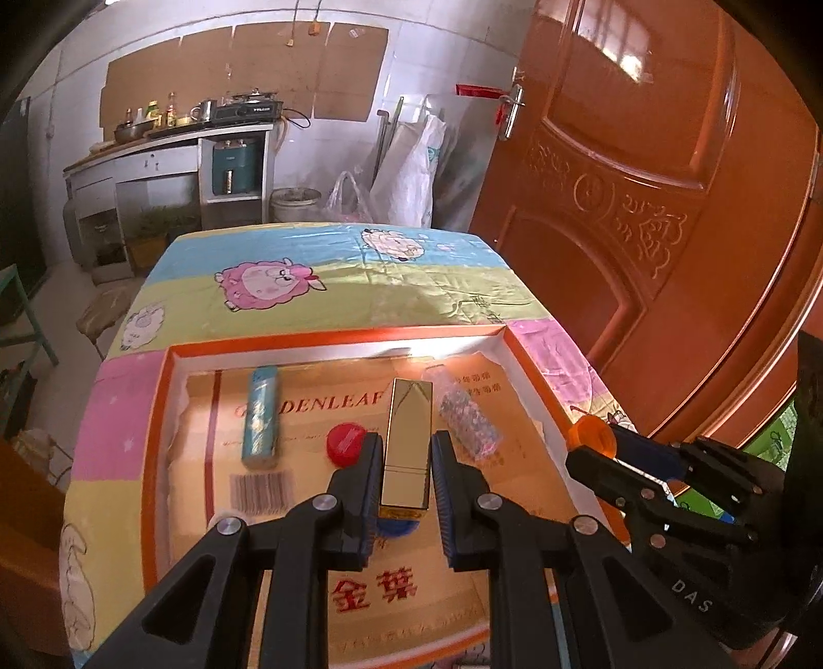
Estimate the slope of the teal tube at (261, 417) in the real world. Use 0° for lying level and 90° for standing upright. 2°.
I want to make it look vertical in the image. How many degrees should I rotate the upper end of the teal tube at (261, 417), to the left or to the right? Turn it to the left by 2°.
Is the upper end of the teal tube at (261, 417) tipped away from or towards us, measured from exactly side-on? Away from us.
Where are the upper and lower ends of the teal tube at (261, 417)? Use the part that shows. (264, 364) and (260, 469)
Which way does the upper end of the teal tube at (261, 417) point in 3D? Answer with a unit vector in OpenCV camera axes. x=-0.27, y=-0.62, z=0.74
